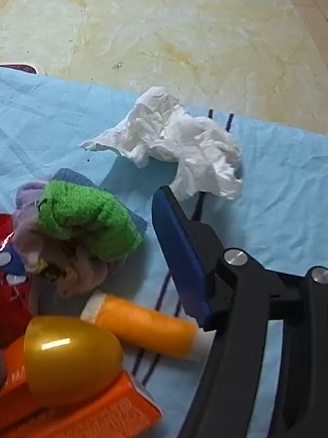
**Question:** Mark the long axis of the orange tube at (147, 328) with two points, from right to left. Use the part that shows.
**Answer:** (208, 350) and (87, 302)

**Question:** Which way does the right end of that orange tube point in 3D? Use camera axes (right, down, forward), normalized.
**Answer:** (0.93, 0.35, -0.08)

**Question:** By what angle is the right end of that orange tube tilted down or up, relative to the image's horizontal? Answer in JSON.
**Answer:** {"direction": "down", "degrees": 22}

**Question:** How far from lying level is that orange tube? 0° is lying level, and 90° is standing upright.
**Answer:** 1°

